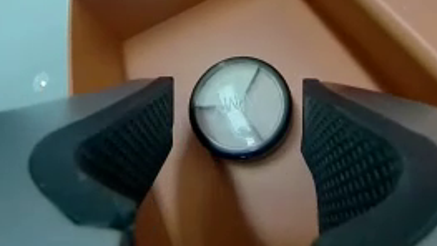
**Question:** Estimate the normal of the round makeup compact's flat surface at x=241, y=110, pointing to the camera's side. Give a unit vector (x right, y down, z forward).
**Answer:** x=-0.22, y=-0.21, z=-0.95

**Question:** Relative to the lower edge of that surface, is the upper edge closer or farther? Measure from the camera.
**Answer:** farther

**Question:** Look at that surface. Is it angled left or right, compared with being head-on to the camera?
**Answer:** left

